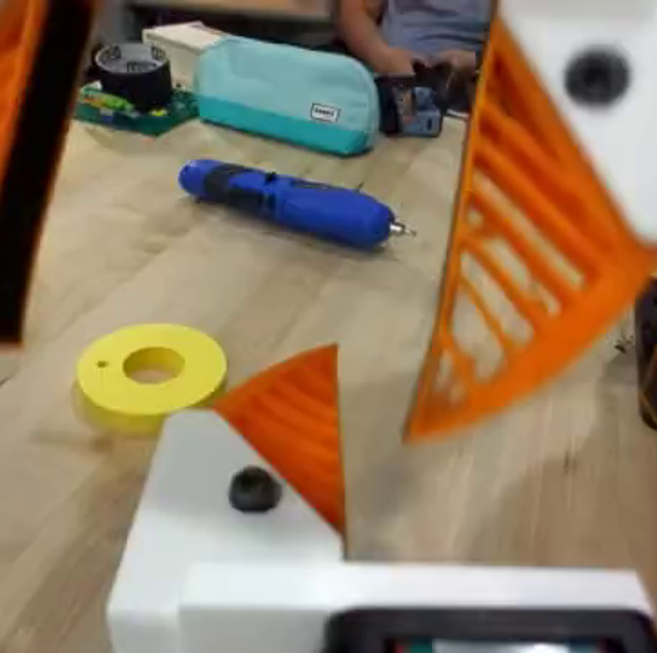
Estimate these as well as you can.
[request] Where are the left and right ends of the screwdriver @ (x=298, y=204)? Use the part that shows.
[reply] (x=180, y=171) and (x=412, y=236)
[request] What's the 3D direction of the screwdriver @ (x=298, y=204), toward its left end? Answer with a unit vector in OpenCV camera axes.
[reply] (-0.90, -0.31, 0.30)
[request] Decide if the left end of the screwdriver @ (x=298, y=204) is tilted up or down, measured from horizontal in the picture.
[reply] up
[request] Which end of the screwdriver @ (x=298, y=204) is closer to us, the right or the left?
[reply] right
